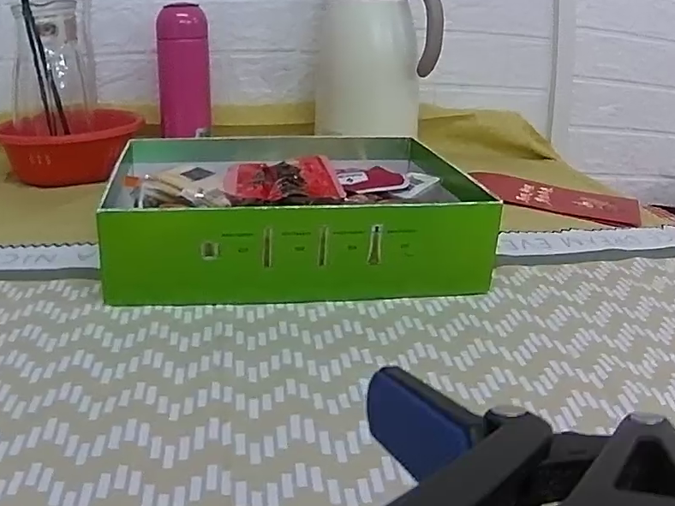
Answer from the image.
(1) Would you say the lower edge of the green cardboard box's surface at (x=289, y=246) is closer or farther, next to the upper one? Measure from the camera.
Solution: farther
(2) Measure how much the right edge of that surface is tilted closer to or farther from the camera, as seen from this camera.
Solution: 8° farther from the camera
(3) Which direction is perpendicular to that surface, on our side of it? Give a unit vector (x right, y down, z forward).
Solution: [0.19, 0.40, -0.90]
